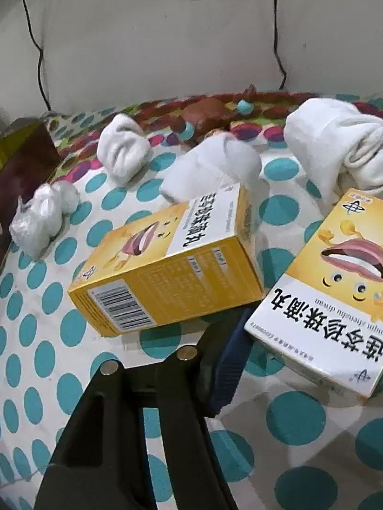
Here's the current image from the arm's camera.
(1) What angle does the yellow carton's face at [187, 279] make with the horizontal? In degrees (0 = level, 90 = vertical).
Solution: 67°
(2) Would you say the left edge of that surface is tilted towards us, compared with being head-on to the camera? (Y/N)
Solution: N
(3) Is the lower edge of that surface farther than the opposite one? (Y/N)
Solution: Y
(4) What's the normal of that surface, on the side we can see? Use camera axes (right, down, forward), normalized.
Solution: [-0.15, 0.53, -0.83]
